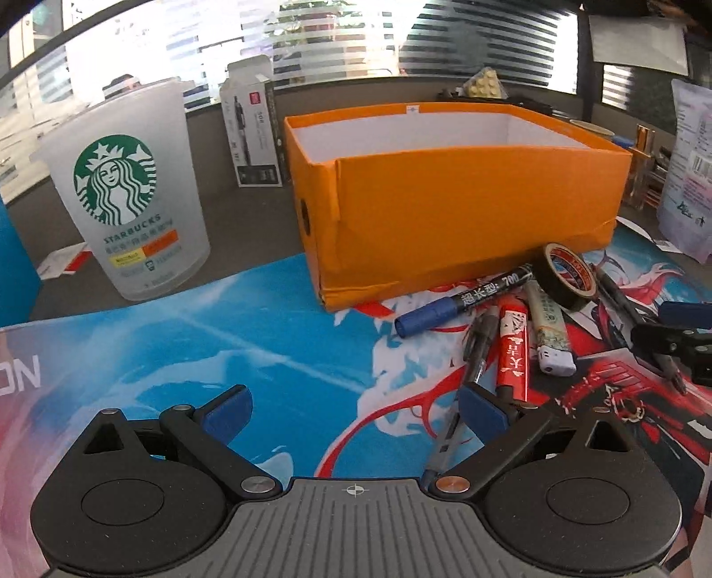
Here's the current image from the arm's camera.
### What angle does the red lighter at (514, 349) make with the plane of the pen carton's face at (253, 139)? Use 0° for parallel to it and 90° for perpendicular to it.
88°

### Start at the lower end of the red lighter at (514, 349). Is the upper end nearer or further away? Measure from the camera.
further away

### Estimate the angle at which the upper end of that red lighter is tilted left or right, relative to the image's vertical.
left by 1°

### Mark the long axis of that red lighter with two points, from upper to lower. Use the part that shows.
(512, 297) and (513, 402)

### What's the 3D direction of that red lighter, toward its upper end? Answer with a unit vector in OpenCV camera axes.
[0.31, -0.62, 0.72]

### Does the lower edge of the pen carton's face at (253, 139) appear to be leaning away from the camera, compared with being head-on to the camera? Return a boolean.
true

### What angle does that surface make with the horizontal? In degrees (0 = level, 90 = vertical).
88°

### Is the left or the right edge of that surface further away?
left

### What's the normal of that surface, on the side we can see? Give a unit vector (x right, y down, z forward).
[-0.34, 0.63, -0.70]

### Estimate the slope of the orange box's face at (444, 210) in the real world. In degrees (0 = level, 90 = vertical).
88°

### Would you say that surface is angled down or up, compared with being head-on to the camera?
down

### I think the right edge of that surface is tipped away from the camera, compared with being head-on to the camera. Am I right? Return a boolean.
true

